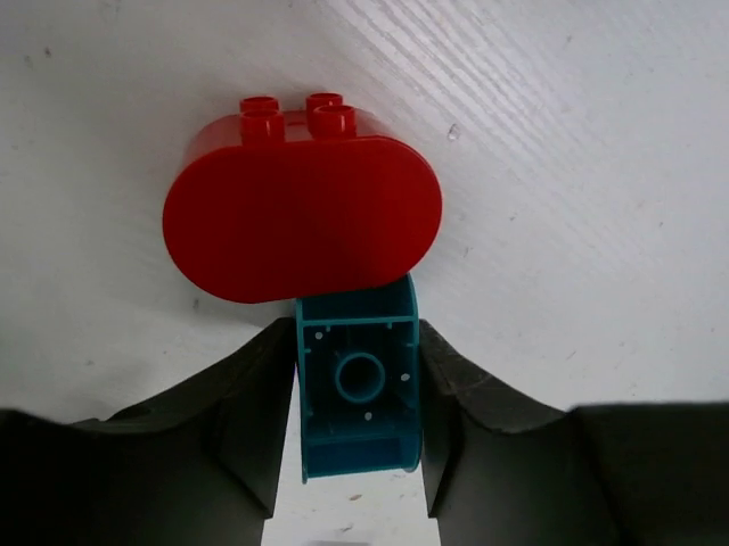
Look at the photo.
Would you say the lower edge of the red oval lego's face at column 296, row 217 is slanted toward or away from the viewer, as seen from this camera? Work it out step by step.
Normal (right, down, forward): x=0.21, y=0.50, z=-0.84
Result: away
